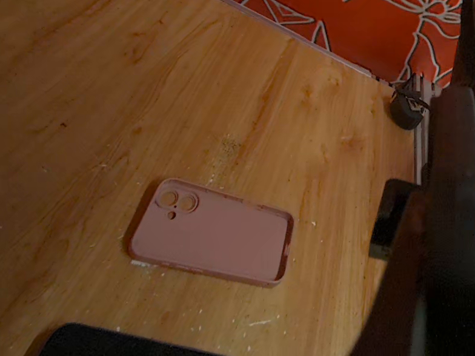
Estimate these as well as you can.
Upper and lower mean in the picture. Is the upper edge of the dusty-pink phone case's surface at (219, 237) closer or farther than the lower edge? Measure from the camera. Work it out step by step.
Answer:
Normal (right, down, forward): (0.32, -0.51, -0.80)
Result: farther
